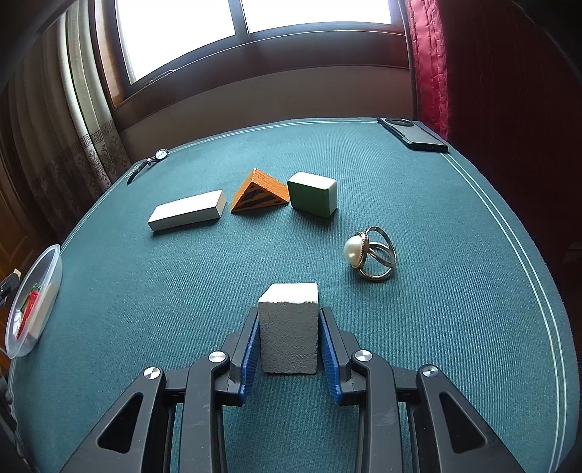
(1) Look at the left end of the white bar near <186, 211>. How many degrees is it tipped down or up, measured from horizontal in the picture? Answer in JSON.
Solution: {"direction": "down", "degrees": 15}
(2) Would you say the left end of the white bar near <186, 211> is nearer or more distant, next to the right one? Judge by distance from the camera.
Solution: more distant
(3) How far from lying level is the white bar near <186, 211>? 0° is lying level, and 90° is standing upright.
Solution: 0 deg
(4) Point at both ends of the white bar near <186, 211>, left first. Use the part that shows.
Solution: <147, 223> and <226, 202>
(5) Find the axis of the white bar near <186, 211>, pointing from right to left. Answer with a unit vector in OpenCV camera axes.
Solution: (-0.99, 0.15, 0.07)
